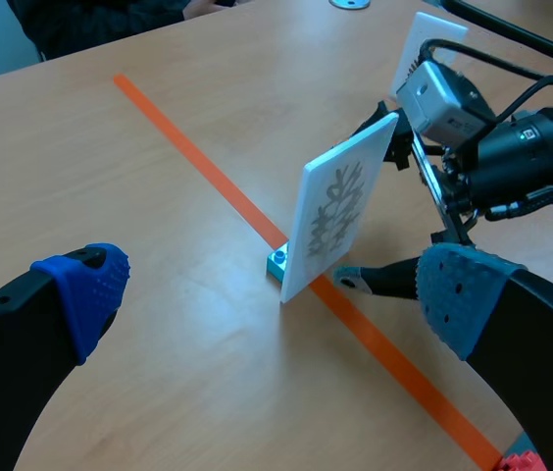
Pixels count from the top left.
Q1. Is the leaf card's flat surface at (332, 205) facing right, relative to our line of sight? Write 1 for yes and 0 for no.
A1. 1

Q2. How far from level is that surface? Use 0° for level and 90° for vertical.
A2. 86°

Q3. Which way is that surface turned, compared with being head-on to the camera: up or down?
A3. down

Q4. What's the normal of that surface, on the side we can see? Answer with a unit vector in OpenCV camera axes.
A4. x=0.66, y=0.61, z=-0.45

